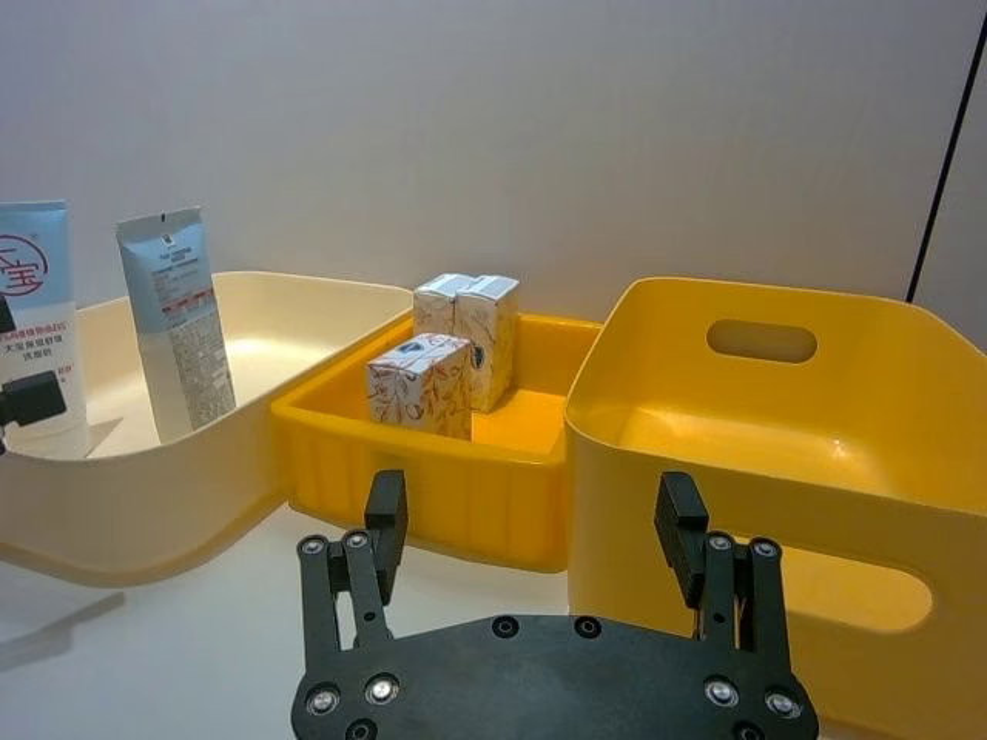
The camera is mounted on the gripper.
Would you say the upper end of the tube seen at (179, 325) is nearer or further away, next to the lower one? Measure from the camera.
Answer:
Nearer
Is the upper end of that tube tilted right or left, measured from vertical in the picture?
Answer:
Left
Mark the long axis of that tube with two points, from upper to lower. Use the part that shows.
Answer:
(156, 209) and (202, 434)
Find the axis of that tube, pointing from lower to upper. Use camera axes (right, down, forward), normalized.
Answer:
[-0.06, -0.96, -0.26]
